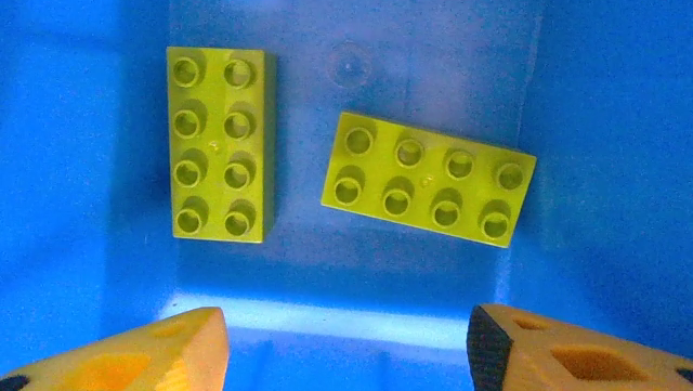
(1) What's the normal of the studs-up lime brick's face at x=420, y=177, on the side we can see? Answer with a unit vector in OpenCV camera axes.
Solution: (-0.06, 0.23, -0.97)
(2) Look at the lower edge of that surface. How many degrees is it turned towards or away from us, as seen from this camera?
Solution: 11 degrees away from us
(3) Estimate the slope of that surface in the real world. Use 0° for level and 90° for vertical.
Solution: 3 degrees
